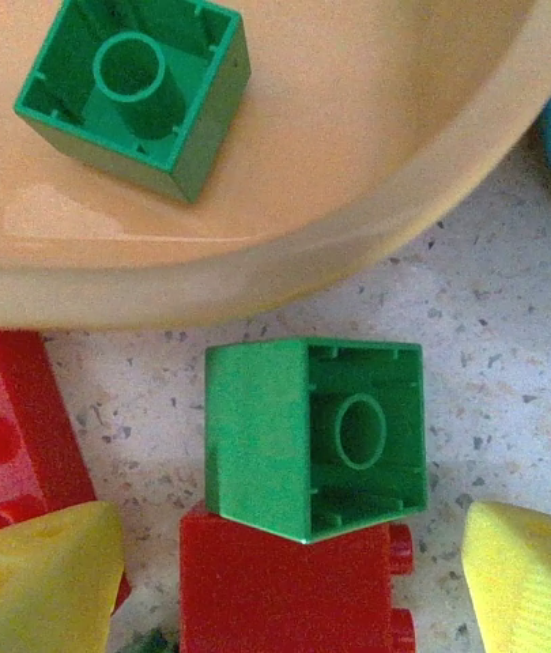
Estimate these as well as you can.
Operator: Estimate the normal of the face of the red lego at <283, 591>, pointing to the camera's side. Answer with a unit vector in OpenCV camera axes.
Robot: [-0.07, -0.07, -1.00]
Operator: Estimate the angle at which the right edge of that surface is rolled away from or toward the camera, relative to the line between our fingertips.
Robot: 3° toward
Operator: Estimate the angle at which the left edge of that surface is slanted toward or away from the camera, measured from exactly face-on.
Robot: 4° away
